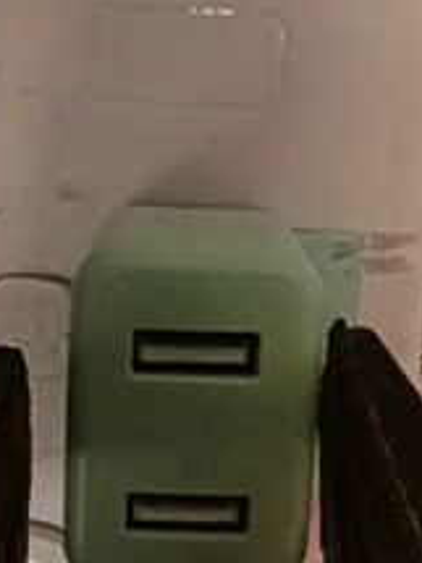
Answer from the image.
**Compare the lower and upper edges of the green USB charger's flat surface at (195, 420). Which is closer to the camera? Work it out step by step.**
Normal (right, down, forward): [0.02, 0.19, -0.98]
Result: upper

